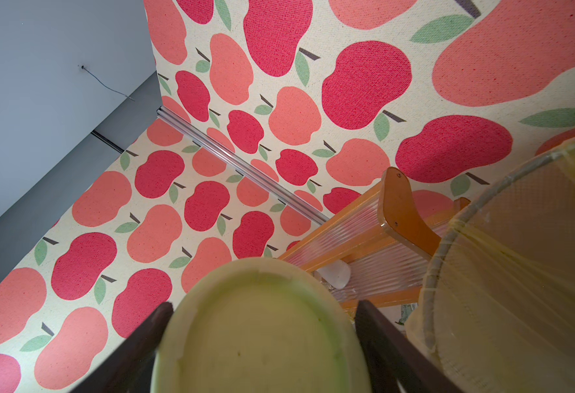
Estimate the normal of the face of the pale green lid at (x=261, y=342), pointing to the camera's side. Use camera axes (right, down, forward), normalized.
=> x=0.20, y=-0.53, z=-0.83
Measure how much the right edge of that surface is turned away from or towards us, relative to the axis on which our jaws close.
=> 6 degrees away from us
